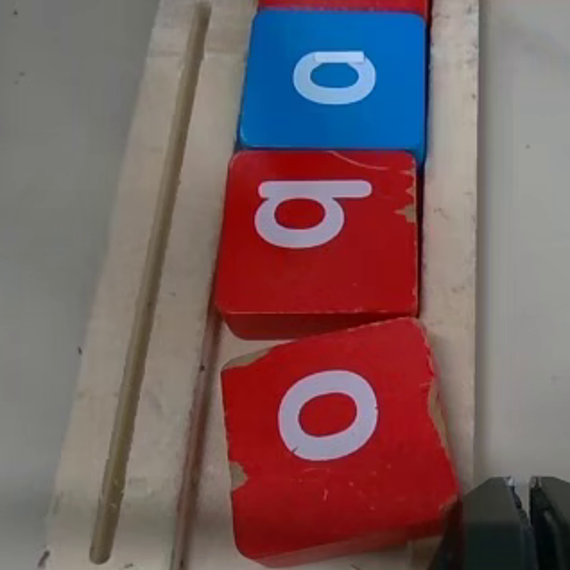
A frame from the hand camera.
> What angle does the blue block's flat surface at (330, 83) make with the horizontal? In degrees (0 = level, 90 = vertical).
1°.
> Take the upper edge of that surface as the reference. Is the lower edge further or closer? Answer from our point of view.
Closer.
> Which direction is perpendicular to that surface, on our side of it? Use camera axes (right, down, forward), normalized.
[-0.15, -0.55, -0.82]
